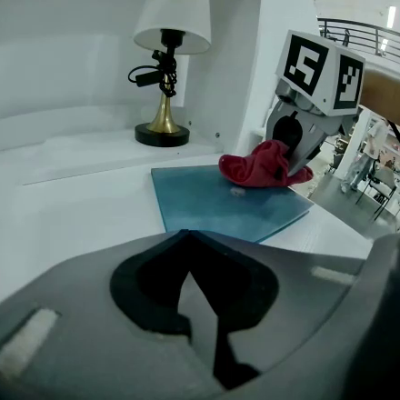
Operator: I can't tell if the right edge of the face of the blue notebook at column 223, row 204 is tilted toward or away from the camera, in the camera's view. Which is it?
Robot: Away from the camera.
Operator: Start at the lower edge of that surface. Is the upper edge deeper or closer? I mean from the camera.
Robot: Deeper.
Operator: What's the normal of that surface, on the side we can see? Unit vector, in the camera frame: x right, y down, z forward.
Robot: x=0.18, y=-0.74, z=-0.65
